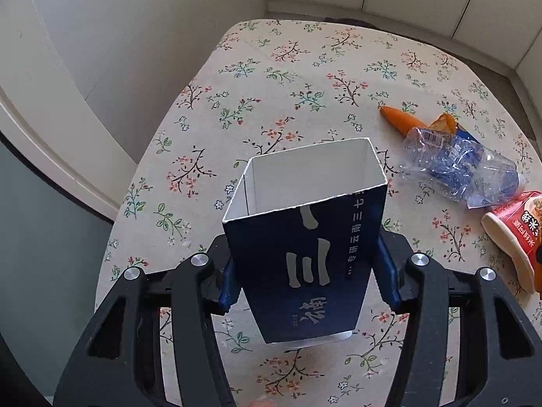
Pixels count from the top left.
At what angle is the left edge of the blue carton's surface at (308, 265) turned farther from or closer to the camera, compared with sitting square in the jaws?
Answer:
9 degrees closer
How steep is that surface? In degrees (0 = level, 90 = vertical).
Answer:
50 degrees
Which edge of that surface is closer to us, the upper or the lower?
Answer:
upper
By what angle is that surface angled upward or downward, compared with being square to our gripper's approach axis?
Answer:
5 degrees down
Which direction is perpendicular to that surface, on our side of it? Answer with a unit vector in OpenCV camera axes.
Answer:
[0.02, 0.52, -0.85]
